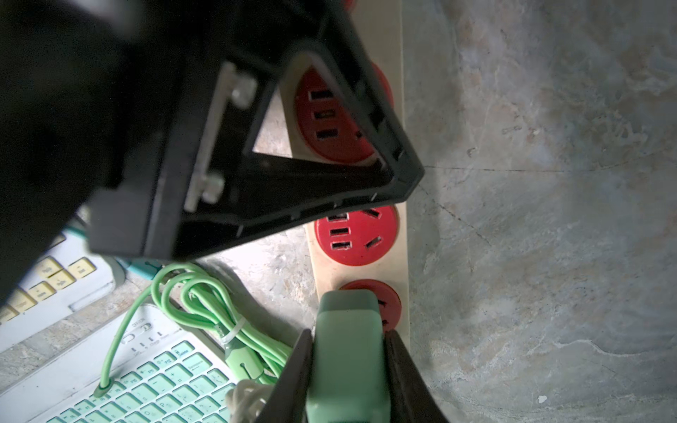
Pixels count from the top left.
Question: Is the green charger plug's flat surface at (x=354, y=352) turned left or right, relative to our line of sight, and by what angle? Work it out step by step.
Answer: Normal (right, down, forward): [-0.05, -0.87, -0.50]
Result: 1° left

